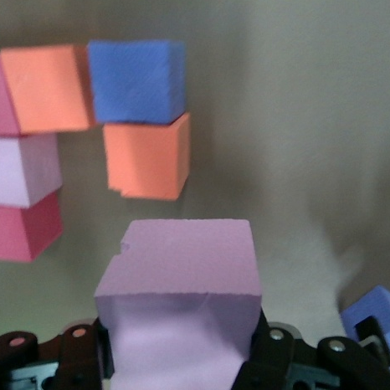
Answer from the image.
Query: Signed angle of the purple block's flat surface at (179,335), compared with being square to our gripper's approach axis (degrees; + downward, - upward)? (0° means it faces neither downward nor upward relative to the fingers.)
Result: 15
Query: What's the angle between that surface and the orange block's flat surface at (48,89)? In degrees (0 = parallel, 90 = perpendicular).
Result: 6 deg
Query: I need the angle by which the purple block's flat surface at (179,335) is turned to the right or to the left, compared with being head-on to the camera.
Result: 7 deg left
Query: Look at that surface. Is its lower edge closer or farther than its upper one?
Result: farther
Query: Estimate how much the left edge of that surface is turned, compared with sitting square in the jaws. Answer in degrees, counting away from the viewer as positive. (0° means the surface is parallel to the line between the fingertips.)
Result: 1
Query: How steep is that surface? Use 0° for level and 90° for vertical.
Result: 6 deg
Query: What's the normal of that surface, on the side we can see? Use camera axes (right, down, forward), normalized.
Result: x=-0.05, y=0.35, z=-0.93
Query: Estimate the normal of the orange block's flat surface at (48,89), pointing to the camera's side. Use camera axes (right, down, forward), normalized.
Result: x=-0.14, y=0.40, z=-0.91
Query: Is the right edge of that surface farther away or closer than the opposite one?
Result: closer
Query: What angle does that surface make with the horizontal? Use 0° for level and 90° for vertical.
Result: 1 deg
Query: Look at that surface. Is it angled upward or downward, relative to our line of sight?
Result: down
